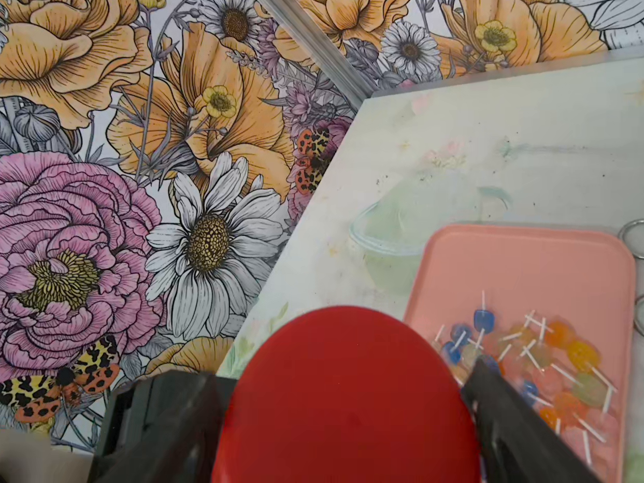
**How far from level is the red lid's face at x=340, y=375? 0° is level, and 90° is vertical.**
45°

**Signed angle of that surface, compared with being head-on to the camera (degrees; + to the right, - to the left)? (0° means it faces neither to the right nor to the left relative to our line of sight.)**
5

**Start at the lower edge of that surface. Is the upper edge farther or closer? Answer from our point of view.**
farther

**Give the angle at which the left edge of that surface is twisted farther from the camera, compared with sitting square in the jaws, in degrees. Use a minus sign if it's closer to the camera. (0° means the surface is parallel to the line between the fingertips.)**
-6

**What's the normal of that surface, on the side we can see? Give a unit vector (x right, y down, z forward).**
(0.04, -0.56, -0.83)

